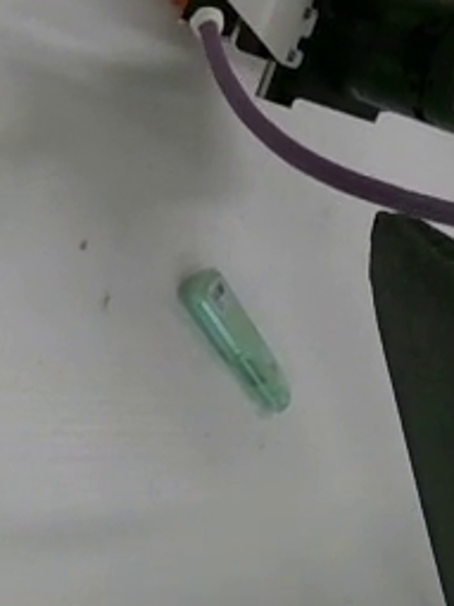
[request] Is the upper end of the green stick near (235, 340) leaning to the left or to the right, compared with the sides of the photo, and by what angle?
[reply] Left by 35°
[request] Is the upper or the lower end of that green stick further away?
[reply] Lower
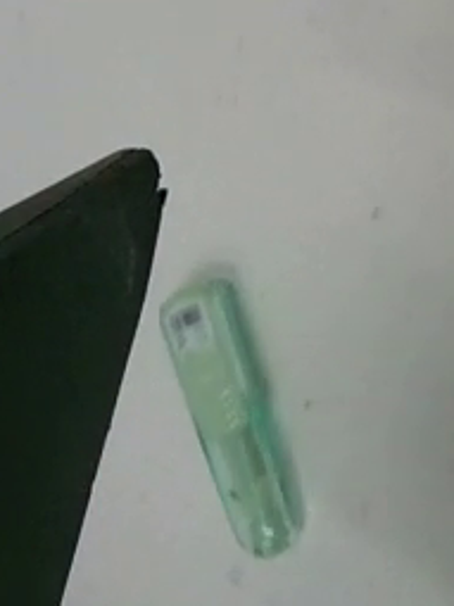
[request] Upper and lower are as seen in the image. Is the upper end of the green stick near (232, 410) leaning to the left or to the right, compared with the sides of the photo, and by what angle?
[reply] Left by 19°
